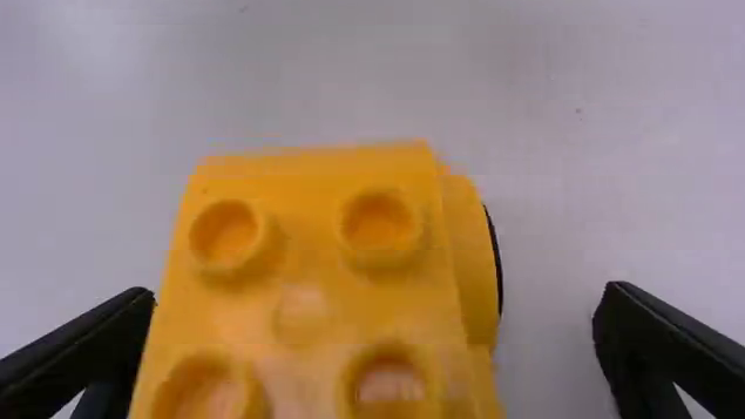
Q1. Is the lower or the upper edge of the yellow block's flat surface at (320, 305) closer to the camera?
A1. lower

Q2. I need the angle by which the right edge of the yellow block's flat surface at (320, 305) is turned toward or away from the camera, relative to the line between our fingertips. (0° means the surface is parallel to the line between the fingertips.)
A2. toward by 1 degree

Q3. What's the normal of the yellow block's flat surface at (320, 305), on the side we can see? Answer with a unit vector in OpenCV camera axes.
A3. (-0.04, -0.40, -0.92)

